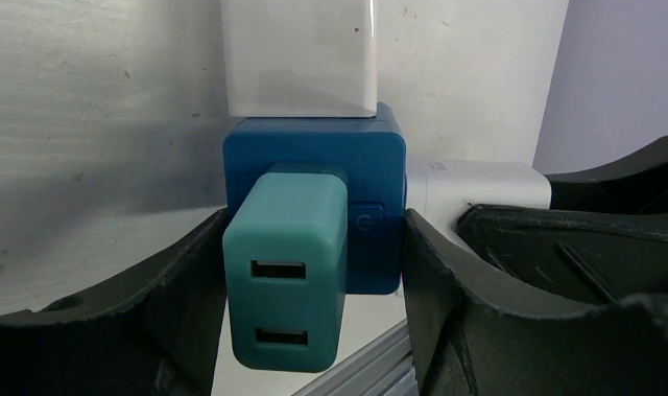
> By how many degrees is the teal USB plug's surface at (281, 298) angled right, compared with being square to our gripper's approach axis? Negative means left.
-1
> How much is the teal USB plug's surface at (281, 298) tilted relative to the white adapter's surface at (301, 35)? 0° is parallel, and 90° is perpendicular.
3 degrees
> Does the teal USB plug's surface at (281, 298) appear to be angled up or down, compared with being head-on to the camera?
down
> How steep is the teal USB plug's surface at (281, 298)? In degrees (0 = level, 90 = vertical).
50 degrees
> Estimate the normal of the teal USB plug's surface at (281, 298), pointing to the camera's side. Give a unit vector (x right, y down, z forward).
[-0.01, 0.36, -0.93]
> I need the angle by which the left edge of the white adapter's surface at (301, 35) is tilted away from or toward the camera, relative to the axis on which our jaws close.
3 degrees toward
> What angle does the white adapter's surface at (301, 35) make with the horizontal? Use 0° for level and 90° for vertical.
46 degrees
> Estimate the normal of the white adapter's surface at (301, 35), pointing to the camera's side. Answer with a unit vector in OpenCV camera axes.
[0.05, 0.36, -0.93]
